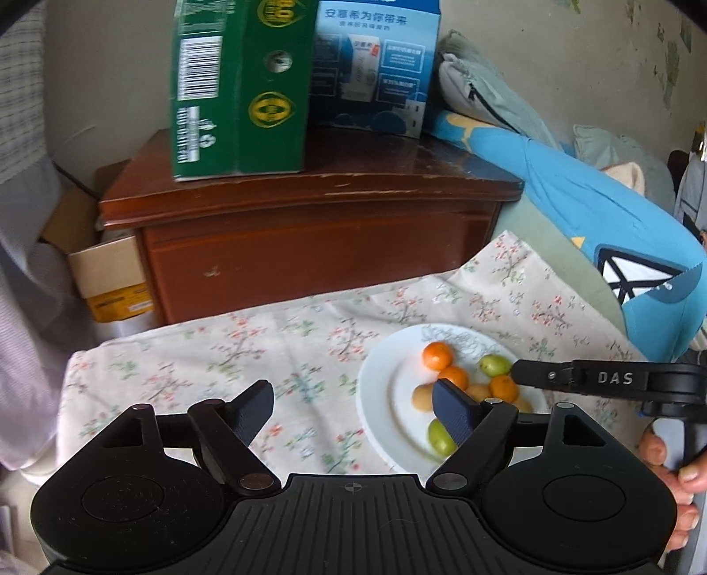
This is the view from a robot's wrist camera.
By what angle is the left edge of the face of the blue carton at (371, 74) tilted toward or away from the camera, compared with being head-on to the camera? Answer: 0 deg
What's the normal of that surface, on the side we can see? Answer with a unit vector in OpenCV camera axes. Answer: (-0.04, 0.59, -0.81)
